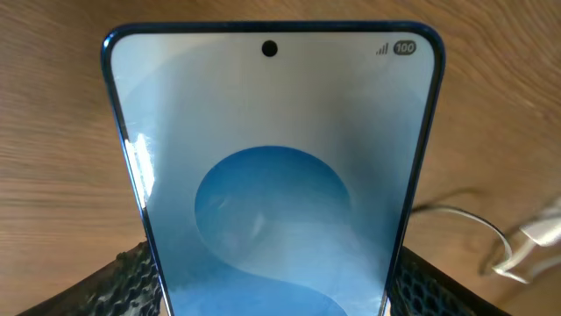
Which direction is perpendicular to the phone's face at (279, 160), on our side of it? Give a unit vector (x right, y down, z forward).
x=0.01, y=0.40, z=-0.92

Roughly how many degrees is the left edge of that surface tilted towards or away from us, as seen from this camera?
0 deg

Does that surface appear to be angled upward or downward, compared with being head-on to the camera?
Down

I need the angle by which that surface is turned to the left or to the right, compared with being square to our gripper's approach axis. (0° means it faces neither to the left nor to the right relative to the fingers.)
Right by 1 deg

